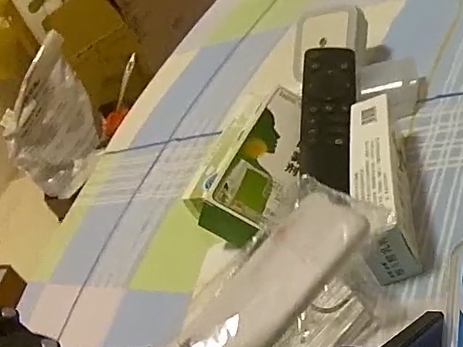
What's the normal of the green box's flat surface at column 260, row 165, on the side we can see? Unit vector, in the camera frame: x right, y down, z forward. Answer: x=0.17, y=-0.56, z=-0.81
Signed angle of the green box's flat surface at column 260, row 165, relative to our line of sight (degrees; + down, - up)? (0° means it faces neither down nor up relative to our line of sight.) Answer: -36
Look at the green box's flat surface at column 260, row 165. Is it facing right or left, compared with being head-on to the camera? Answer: right
